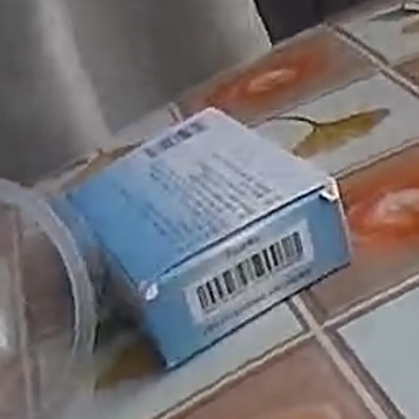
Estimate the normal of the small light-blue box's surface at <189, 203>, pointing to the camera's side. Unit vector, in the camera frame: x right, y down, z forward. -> [-0.37, -0.85, -0.37]
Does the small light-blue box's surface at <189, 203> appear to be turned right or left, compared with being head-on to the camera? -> left
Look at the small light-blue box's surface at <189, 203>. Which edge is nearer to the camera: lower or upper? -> lower
